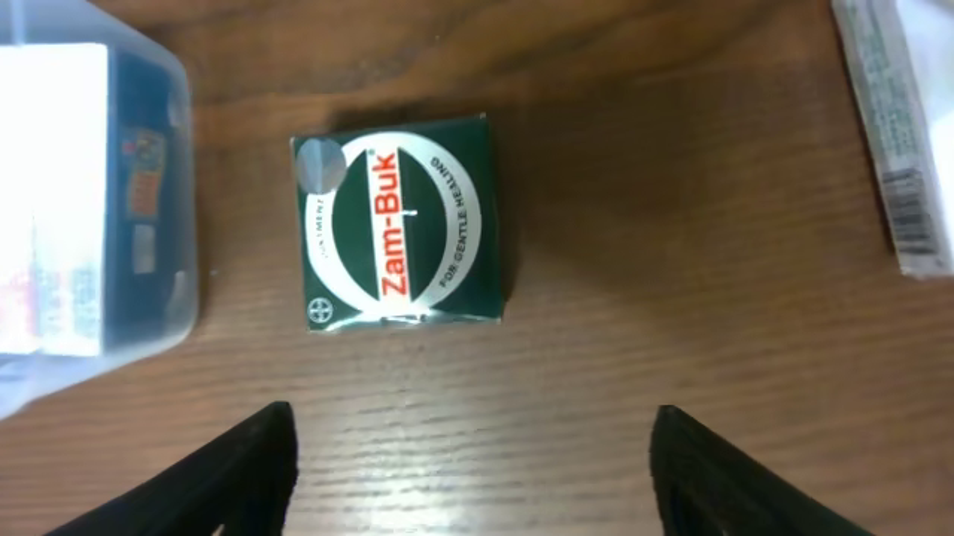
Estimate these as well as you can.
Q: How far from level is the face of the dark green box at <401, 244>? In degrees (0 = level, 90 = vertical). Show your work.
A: Normal (right, down, forward): (-0.11, 0.05, -0.99)
Up: (-0.10, 0.05, -0.99)
Result: 0 degrees.
